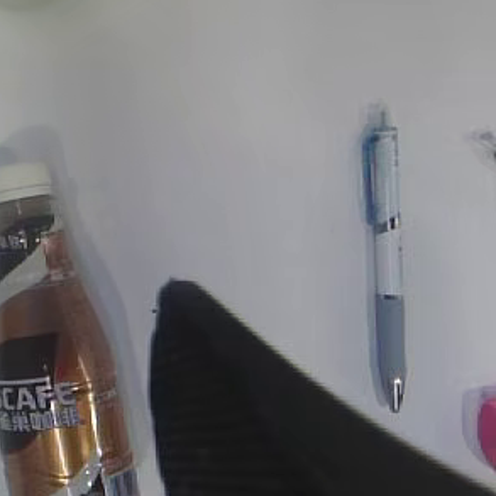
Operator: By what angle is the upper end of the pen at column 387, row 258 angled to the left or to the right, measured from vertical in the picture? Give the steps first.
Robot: Ends: upper column 381, row 112; lower column 394, row 411
Result: To the left by 3°.
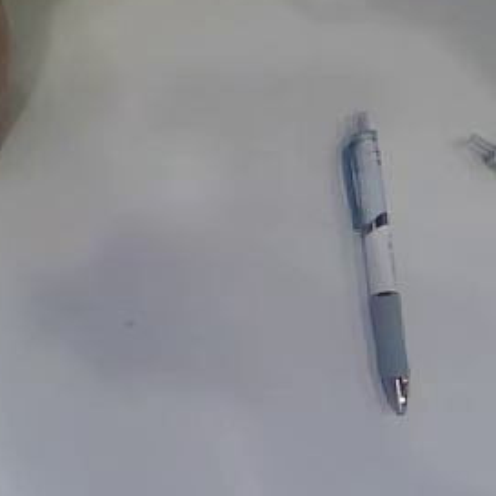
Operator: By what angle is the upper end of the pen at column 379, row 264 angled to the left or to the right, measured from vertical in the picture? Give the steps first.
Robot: Ends: upper column 358, row 114; lower column 399, row 413
Result: To the left by 8°.
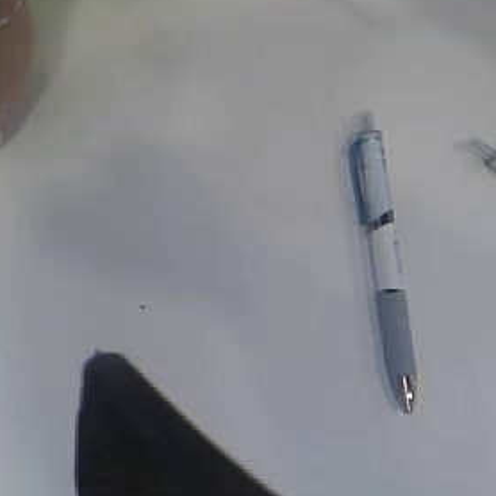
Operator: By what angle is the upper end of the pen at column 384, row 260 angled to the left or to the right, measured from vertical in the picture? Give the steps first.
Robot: Ends: upper column 362, row 113; lower column 408, row 413
Result: To the left by 9°.
